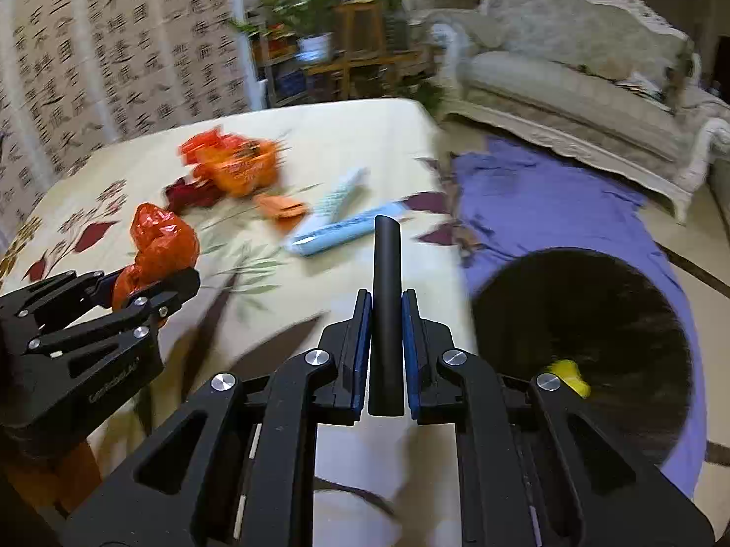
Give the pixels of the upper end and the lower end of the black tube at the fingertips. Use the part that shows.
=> (389, 216) and (385, 416)
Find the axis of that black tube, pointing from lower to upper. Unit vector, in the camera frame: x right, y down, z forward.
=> x=0.06, y=-0.87, z=0.48
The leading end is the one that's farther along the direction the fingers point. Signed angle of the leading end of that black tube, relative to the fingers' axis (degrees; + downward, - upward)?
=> -37
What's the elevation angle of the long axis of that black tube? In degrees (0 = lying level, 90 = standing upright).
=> 9 deg
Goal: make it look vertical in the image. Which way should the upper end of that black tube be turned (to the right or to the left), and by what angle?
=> Turn it 1 deg left
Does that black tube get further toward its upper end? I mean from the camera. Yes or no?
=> Yes
